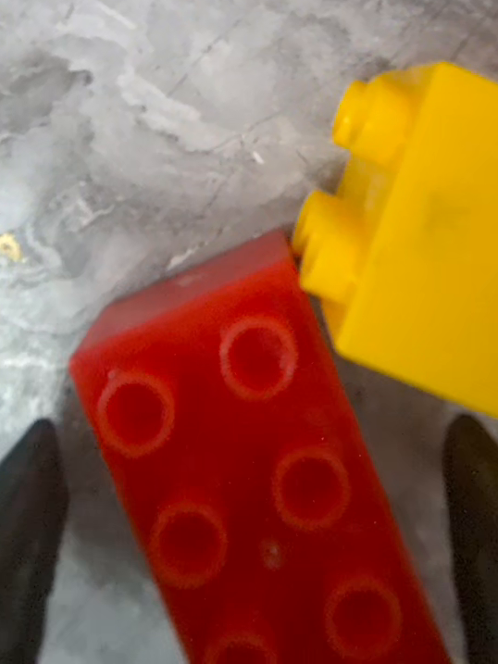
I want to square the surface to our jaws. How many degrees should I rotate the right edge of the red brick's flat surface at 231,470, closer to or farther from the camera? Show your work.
Normal (right, down, forward): x=0.00, y=0.33, z=-0.94
Line between the fingertips: x=1.00, y=-0.01, z=0.01
Result: 0 degrees
